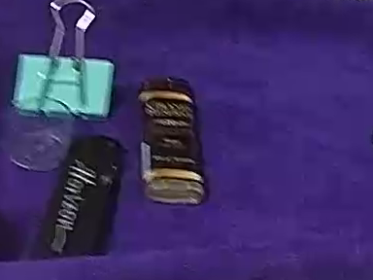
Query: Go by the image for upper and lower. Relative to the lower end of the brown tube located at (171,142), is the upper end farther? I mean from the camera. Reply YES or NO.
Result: YES
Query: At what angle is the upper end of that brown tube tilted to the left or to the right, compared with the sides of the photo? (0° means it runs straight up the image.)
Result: To the left by 6°.
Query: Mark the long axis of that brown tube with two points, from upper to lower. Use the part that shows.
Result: (164,76) and (177,208)
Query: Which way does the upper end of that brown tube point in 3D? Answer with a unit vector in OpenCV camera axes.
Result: (-0.08, -0.63, 0.77)
